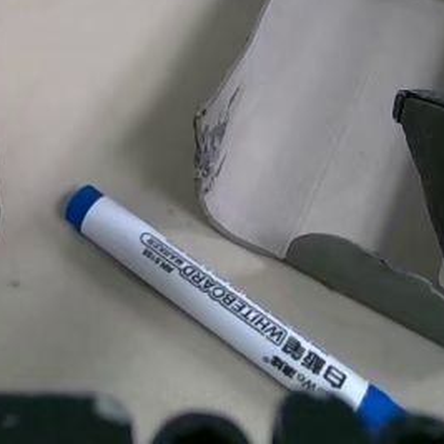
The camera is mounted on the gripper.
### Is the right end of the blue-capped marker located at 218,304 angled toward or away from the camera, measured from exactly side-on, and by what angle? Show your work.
Ends: right 395,427; left 68,199
Axis, left to right (right, down, forward): [0.84, 0.51, -0.19]
Result: Toward by 8 degrees

